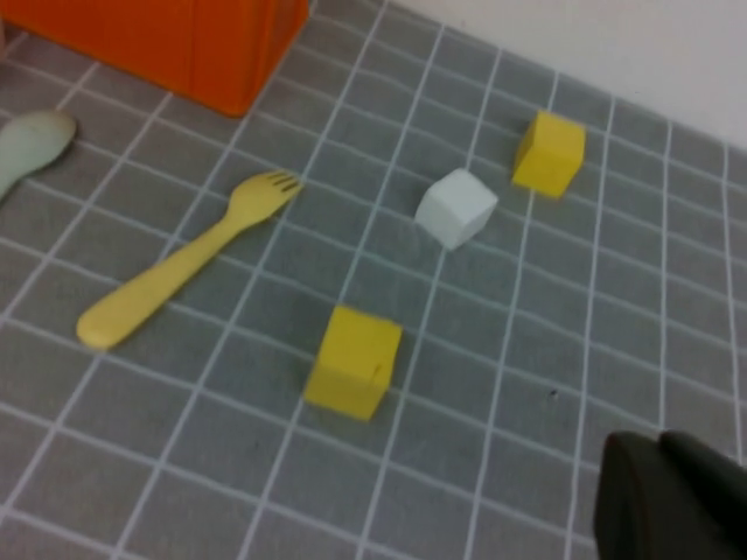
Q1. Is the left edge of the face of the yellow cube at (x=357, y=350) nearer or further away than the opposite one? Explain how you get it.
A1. Normal (right, down, forward): (0.27, -0.56, -0.78)
Result: Nearer.

